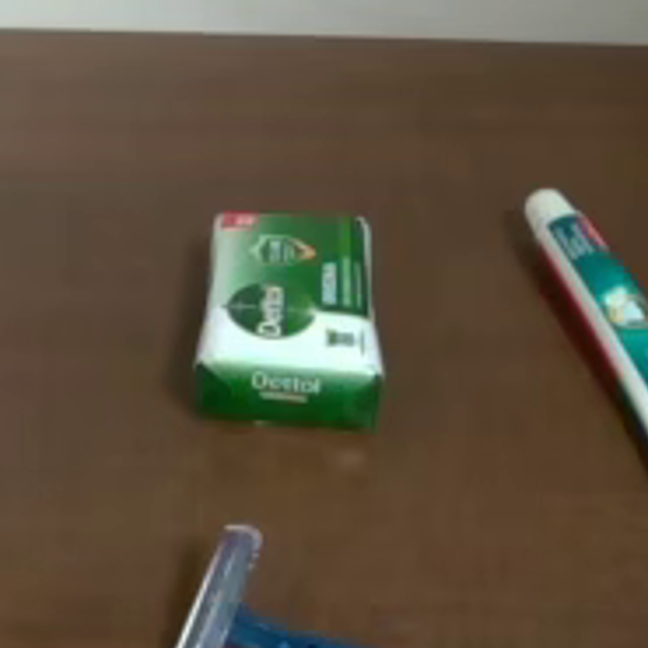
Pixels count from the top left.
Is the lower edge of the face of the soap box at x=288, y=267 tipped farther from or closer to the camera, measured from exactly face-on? closer
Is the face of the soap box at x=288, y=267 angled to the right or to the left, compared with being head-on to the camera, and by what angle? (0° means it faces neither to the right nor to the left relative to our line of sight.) 5 deg right
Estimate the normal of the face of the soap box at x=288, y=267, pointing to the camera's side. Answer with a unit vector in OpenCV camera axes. x=0.07, y=-0.77, z=-0.63
